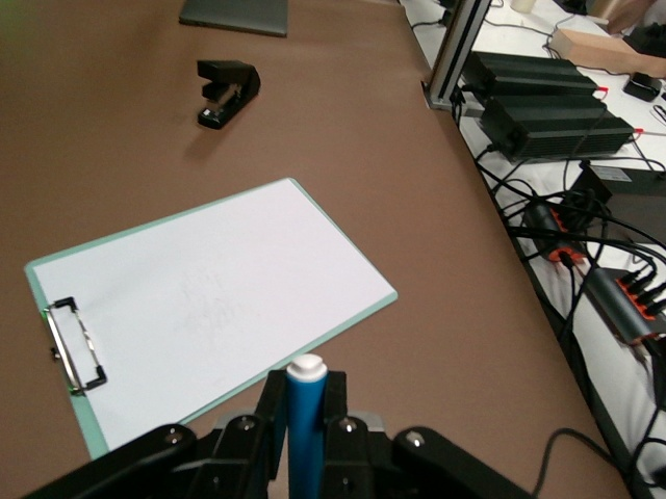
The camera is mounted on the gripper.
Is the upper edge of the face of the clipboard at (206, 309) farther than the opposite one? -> yes
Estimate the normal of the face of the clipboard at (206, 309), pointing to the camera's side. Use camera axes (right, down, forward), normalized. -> (0.17, -0.65, -0.74)
